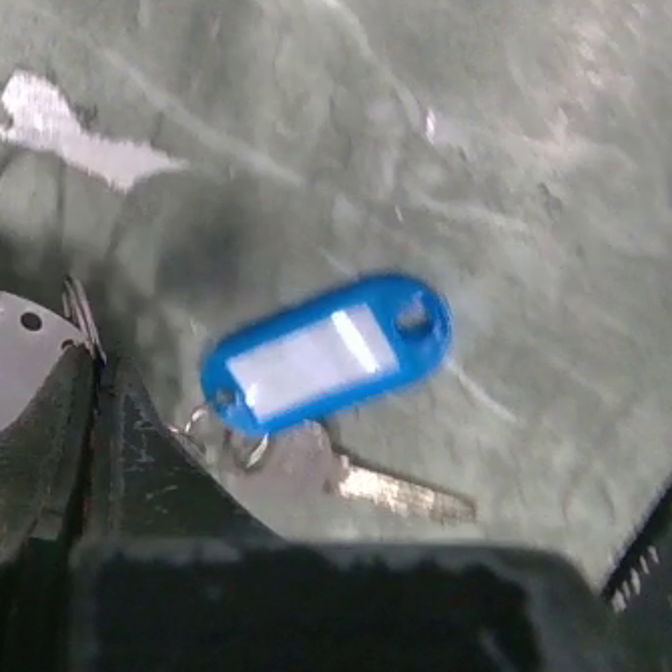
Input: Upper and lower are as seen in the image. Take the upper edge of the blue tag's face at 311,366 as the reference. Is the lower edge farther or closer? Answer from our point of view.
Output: Farther.
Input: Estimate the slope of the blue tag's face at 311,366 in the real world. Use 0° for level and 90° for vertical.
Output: 7 deg.
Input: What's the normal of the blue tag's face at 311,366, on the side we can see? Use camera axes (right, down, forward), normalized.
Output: x=-0.03, y=0.48, z=-0.88
